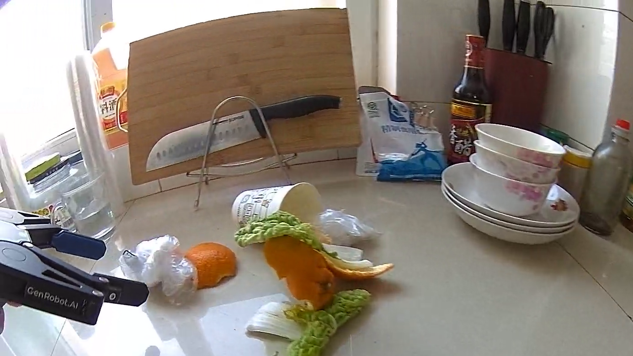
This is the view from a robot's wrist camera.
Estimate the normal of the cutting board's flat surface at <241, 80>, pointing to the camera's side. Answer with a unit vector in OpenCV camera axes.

[0.11, -0.05, -0.99]

